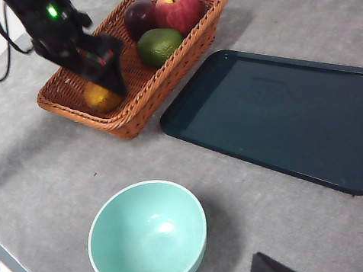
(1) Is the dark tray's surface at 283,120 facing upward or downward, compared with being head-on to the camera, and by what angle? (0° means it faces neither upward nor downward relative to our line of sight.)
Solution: Upward by 42°.
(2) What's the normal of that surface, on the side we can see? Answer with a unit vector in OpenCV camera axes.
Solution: [-0.26, -0.64, -0.73]
